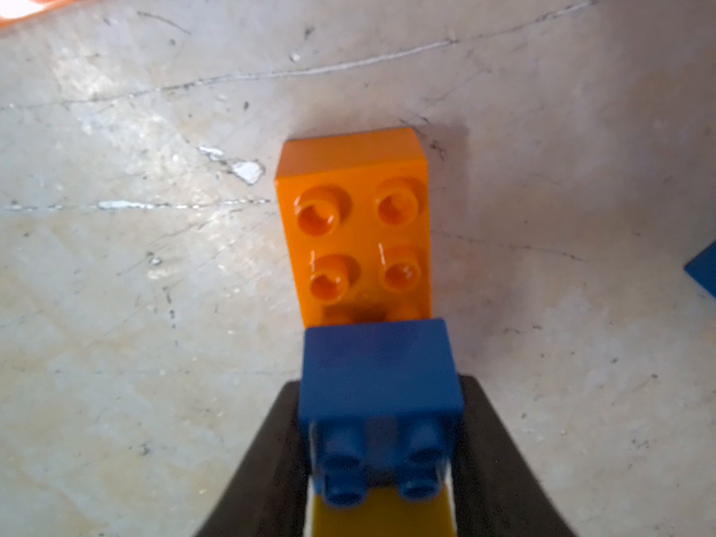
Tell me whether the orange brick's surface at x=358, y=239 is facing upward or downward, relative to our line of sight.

down

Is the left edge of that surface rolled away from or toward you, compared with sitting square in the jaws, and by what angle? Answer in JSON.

{"direction": "toward", "degrees": 8}

